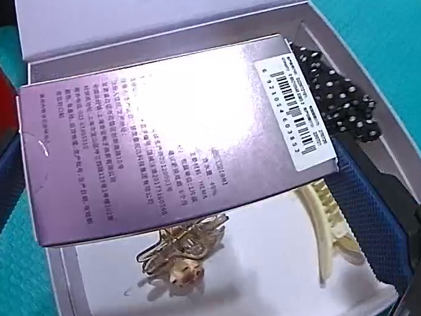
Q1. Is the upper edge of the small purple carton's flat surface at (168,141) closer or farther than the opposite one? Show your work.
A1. Normal (right, down, forward): [0.13, -0.18, -0.97]
Result: Farther

